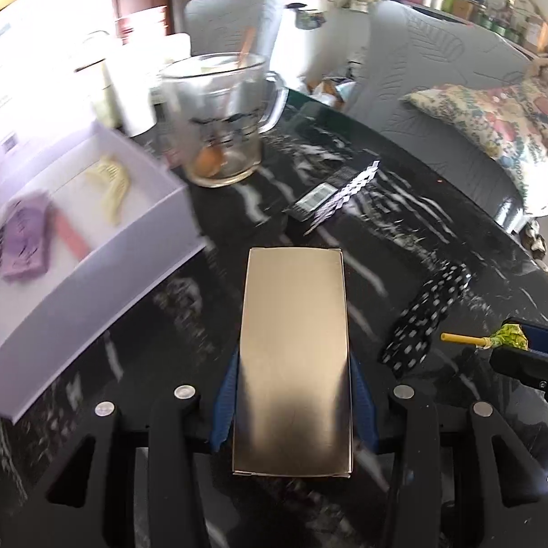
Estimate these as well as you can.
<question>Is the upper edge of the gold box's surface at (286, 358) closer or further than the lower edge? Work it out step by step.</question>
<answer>Normal (right, down, forward): (-0.05, -0.47, -0.88)
Result: Further</answer>
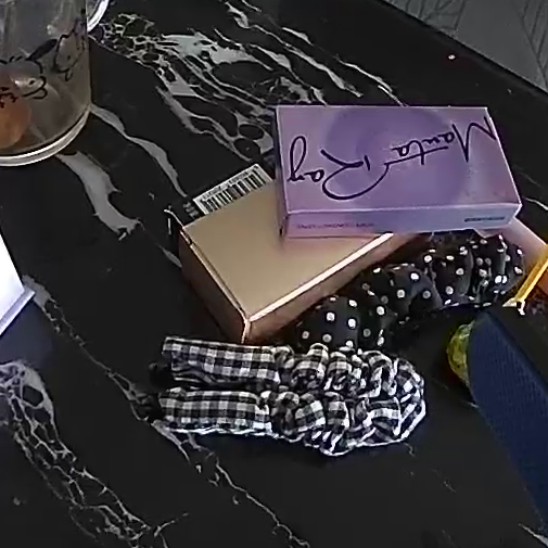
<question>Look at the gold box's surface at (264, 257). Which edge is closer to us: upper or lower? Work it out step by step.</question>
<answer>Normal (right, down, forward): (0.10, -0.46, -0.88)
Result: The lower edge</answer>
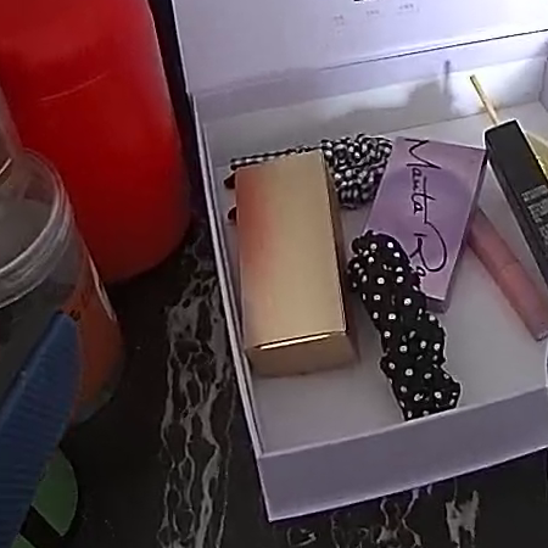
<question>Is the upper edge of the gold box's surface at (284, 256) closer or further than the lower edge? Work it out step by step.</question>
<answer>Normal (right, down, forward): (-0.27, -0.47, -0.84)
Result: Further</answer>
